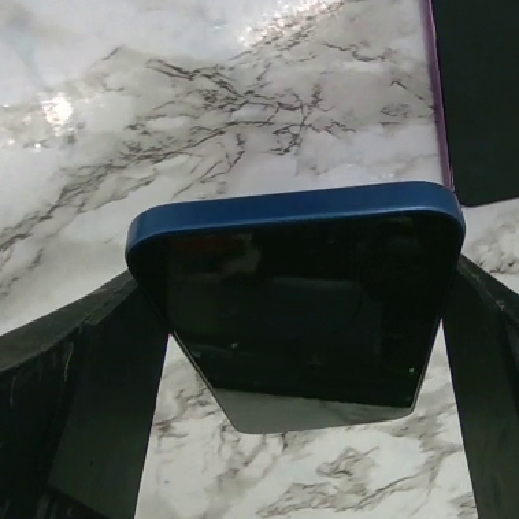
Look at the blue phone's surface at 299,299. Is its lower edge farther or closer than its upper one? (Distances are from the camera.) farther
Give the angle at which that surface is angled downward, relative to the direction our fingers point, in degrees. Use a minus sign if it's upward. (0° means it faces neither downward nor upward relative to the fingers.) 0
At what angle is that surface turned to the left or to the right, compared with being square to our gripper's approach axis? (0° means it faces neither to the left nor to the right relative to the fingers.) right by 4 deg
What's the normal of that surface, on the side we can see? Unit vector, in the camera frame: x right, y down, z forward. (-0.01, 0.83, -0.56)
